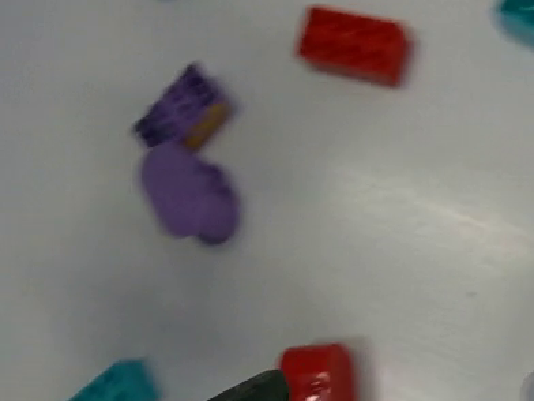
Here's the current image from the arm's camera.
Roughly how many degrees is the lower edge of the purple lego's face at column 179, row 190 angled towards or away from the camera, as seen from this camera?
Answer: Towards by 15 degrees.
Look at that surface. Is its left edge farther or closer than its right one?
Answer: Farther.
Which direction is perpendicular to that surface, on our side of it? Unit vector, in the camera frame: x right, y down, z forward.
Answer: (-0.52, -0.20, -0.83)
